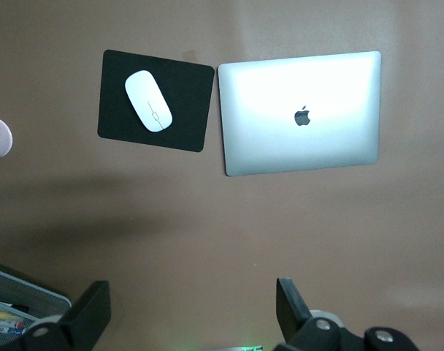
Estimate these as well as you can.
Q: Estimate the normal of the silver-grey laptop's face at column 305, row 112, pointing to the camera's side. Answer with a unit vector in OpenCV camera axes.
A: (0.06, 0.20, -0.98)
